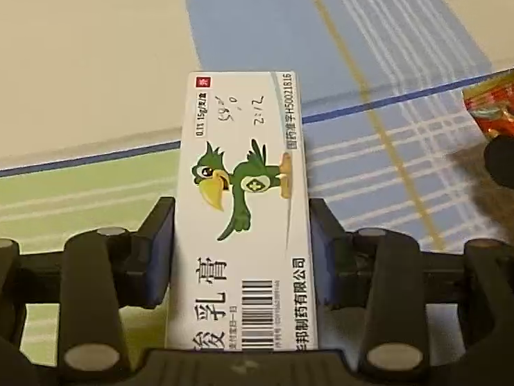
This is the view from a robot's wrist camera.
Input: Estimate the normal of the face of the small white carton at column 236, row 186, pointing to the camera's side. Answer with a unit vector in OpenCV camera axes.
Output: (0.01, -0.47, -0.88)
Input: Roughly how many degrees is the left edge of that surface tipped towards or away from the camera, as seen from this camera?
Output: 2 degrees away from the camera
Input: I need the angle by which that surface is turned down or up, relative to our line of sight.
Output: 29 degrees up
